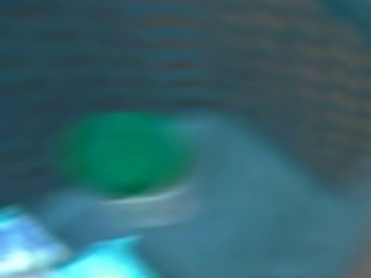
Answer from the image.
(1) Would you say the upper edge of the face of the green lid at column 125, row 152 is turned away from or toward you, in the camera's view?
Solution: away from me
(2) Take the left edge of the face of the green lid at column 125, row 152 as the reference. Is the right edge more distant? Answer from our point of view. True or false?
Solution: false
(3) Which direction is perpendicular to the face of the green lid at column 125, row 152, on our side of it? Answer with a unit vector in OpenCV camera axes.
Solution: x=-0.25, y=-0.48, z=-0.84
